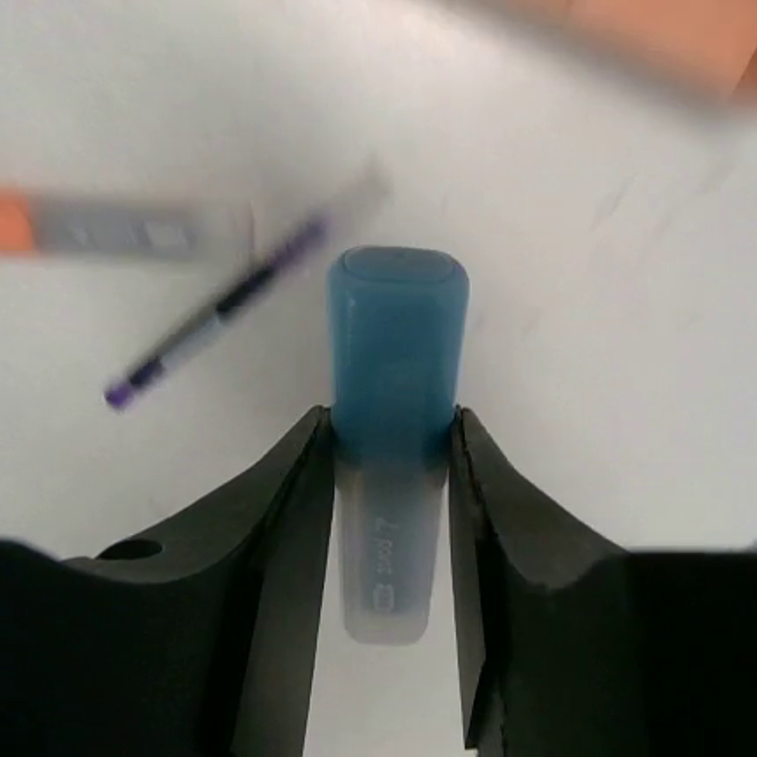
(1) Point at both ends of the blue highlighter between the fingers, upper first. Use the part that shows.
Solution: (401, 248) and (383, 643)
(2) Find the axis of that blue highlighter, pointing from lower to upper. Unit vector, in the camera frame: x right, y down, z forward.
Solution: x=0.02, y=-0.83, z=-0.56
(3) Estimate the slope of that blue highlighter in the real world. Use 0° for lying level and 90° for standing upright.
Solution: 9°
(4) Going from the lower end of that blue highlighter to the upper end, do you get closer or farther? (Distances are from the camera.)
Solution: closer
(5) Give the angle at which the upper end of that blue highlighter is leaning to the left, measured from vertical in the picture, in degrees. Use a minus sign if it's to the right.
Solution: -3
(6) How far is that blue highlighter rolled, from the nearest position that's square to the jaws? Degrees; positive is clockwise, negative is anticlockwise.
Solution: 3
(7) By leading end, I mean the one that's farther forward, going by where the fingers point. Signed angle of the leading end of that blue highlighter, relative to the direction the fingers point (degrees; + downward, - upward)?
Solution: -70
